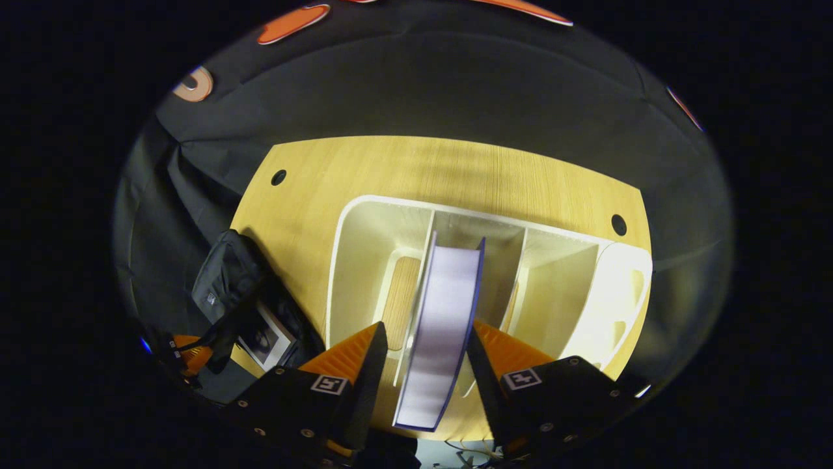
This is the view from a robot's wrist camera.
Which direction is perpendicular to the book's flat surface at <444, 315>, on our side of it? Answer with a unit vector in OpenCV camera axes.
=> (-0.10, -0.32, -0.94)
